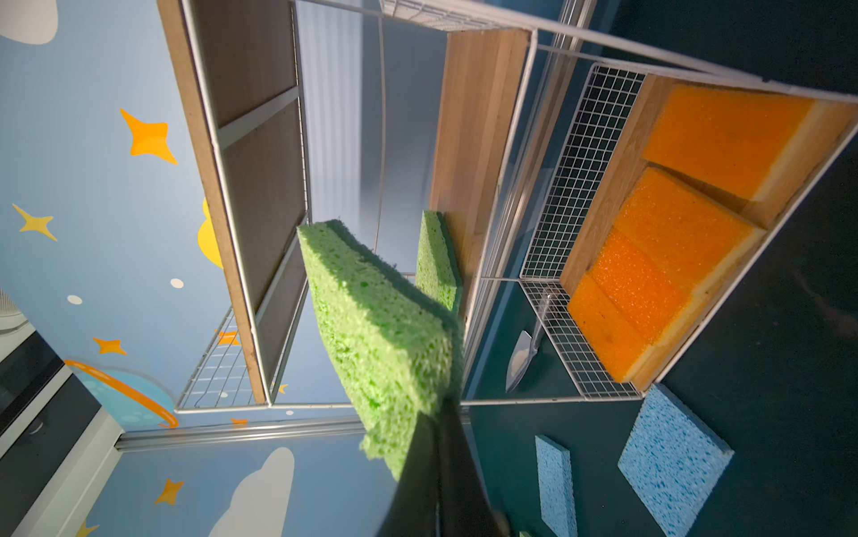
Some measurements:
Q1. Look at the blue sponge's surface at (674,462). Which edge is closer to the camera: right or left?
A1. the right edge

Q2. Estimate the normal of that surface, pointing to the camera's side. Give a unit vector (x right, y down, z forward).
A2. (-0.98, -0.02, -0.18)

